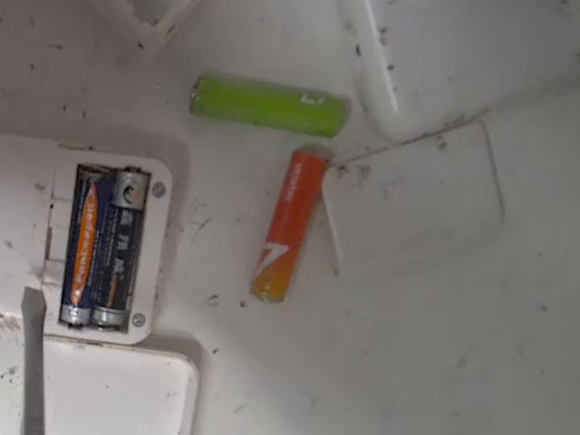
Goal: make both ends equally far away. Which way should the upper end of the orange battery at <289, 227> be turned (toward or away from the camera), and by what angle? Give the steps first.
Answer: Ends: upper <314, 150>; lower <265, 300>
Axis, lower to upper (right, down, forward): [0.28, -0.95, 0.13]
Result: Turn it 7 degrees toward the camera.
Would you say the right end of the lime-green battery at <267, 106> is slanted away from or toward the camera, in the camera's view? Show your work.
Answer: Ends: right <346, 121>; left <192, 91>
Axis, left to right (right, down, forward): [0.93, 0.22, 0.29]
Result: Away.
